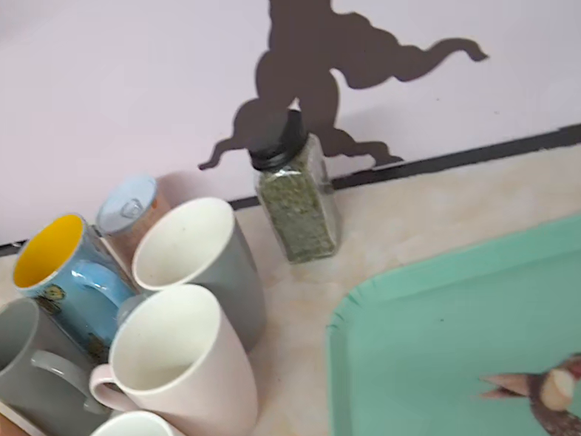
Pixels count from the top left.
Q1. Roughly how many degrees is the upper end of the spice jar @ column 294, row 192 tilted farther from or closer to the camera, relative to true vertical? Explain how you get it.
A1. Ends: upper column 271, row 119; lower column 317, row 261
Axis, lower to upper (right, down, forward): (-0.32, -0.77, -0.55)
Up: (-0.35, -0.72, -0.60)
Result: farther from the camera by 4°

